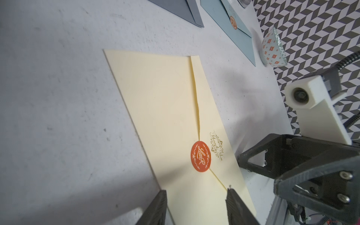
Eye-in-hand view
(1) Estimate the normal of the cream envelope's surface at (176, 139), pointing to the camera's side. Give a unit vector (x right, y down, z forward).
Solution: [0.60, -0.28, -0.75]
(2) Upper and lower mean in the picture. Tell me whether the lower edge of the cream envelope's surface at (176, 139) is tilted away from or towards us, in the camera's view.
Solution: Towards
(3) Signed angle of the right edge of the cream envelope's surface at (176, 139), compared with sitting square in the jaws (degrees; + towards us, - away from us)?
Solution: -42
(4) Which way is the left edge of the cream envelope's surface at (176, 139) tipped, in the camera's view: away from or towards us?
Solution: Towards
